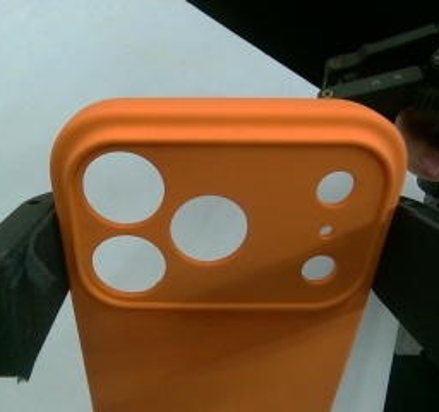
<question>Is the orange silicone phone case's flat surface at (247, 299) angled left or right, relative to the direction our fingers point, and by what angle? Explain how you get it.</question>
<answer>Normal (right, down, forward): x=0.07, y=0.42, z=-0.90
Fingers: x=-0.10, y=-0.30, z=0.95
Result: Left by 1 deg</answer>
